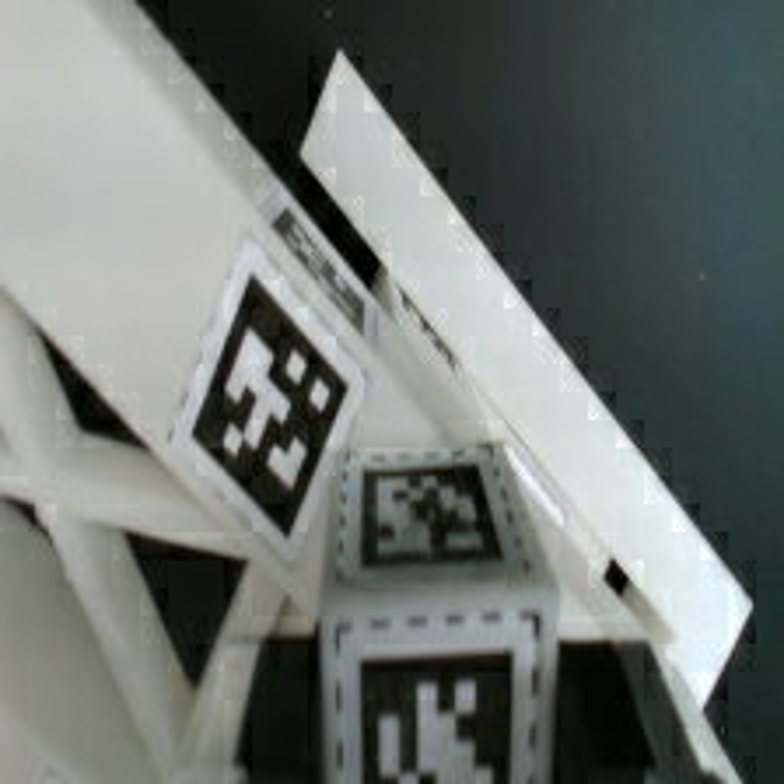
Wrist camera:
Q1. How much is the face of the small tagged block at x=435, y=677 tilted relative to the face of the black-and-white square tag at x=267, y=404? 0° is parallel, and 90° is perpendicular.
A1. 2 degrees

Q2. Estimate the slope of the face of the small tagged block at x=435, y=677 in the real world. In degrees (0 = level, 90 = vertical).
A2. 2 degrees

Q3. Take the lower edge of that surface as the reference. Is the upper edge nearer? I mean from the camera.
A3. yes

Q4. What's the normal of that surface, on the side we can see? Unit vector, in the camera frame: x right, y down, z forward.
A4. [0.06, 0.28, -0.96]

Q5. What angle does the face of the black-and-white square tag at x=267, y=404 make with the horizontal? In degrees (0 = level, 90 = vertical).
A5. 0 degrees

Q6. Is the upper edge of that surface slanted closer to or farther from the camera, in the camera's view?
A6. closer

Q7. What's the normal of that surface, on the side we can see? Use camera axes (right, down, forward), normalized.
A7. [0.03, 0.27, -0.96]

